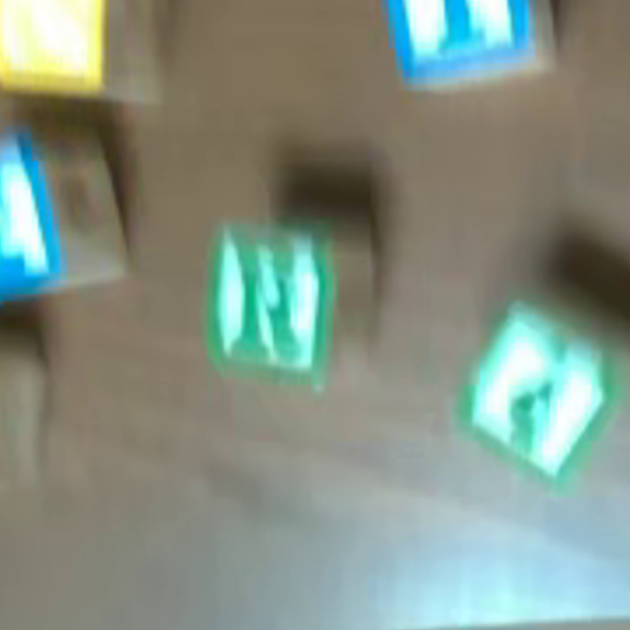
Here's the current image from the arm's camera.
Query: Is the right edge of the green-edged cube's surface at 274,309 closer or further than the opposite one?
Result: Closer
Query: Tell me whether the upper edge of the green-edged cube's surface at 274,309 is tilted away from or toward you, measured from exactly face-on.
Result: Toward me
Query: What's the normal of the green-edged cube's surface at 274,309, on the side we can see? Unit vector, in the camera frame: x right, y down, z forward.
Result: (-0.39, 0.14, -0.91)
